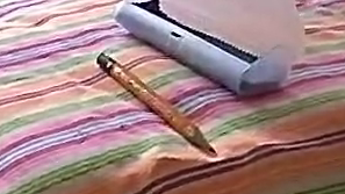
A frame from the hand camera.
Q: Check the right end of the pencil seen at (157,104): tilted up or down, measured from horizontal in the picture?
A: Down.
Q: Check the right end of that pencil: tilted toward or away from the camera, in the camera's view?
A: Toward.
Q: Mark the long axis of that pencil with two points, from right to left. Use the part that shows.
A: (215,154) and (96,57)
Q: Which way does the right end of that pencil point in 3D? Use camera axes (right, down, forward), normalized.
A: (0.56, 0.39, -0.73)
